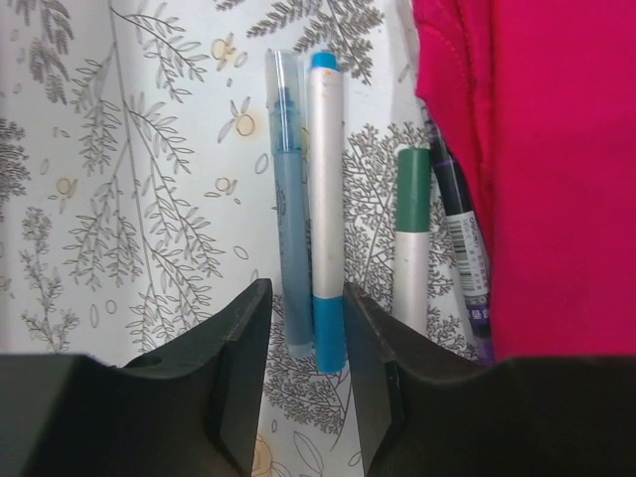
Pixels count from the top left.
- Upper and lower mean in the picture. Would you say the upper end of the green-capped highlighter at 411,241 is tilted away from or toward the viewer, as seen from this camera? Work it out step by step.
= Ends: upper 414,148; lower 408,334
Axis, lower to upper (right, down, forward): x=-0.01, y=-0.99, z=-0.17
Result: Toward the viewer
